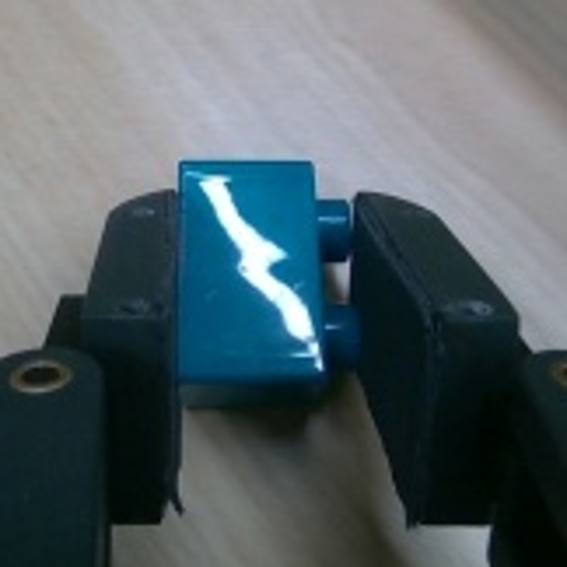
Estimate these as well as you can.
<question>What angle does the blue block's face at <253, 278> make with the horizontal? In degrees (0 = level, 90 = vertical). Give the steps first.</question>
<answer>Normal (right, down, forward): [0.09, -0.39, -0.92]
Up: [0.02, -0.34, -0.94]
Result: 5°</answer>
